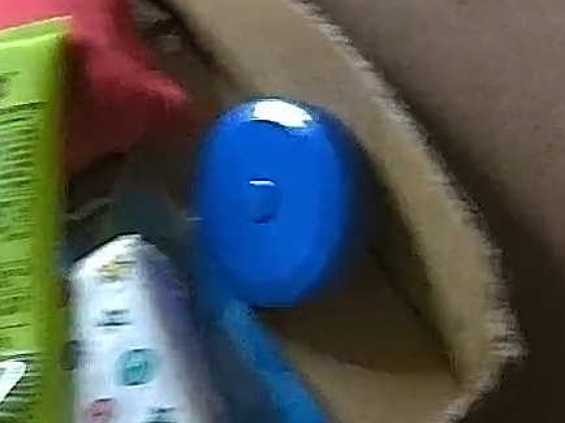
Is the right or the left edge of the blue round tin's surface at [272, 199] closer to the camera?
the right edge
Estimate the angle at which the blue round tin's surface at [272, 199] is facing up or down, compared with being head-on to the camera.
up by 6°
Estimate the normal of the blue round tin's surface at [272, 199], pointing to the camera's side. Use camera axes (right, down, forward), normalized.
x=-0.63, y=-0.07, z=-0.78
